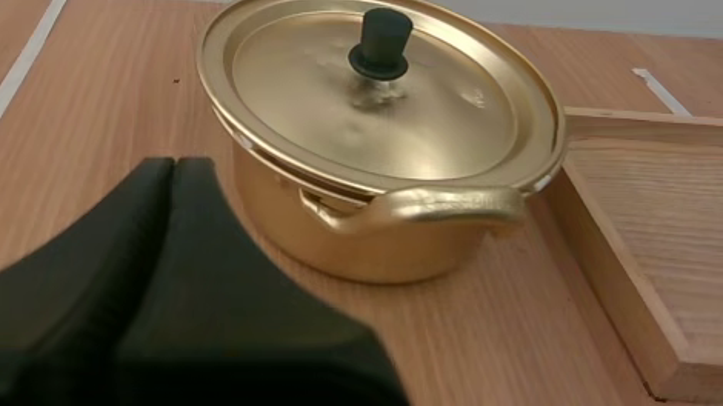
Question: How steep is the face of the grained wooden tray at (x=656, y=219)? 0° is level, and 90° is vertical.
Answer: 0 degrees

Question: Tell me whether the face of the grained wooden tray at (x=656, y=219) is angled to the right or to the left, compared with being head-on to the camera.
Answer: right

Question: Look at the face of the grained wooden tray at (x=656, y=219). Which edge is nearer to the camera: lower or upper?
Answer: lower

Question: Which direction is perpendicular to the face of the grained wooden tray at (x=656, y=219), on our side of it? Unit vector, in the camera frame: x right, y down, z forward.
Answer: (0.17, -0.69, -0.70)

